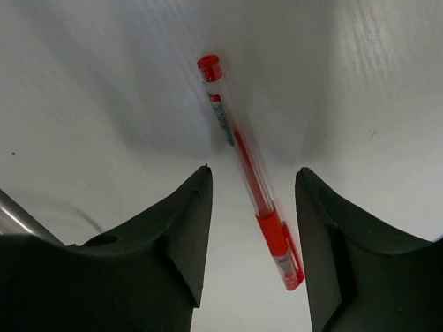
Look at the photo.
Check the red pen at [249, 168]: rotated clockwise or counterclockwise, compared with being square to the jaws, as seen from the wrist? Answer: Counterclockwise
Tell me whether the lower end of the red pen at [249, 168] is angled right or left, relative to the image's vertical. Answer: Right
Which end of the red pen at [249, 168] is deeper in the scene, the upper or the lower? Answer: Lower
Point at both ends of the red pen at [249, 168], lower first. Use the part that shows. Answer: [298, 287] and [203, 56]
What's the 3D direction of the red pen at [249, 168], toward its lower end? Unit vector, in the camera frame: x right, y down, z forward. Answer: x=0.35, y=0.75, z=0.56
